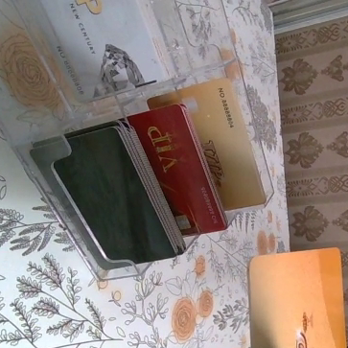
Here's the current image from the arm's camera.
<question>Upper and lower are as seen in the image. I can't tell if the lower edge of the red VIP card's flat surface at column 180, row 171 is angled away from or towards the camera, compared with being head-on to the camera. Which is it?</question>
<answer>Away.</answer>
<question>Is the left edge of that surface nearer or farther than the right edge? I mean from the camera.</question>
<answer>Farther.</answer>
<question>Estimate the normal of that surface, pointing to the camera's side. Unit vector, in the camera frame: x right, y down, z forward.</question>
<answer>[-0.27, 0.43, -0.86]</answer>
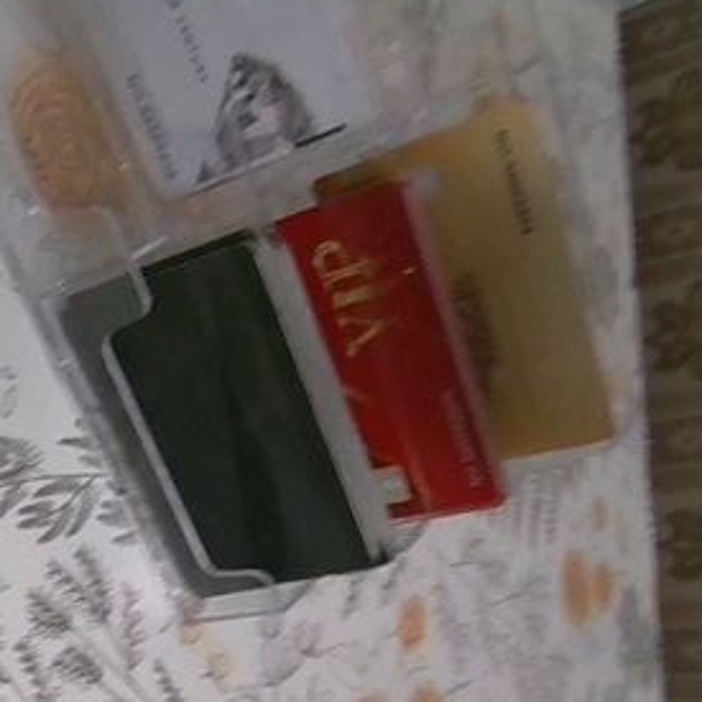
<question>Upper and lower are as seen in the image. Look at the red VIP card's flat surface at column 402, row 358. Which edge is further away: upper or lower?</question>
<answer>Lower.</answer>
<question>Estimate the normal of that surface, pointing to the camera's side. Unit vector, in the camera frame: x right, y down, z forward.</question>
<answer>[-0.24, 0.36, -0.90]</answer>
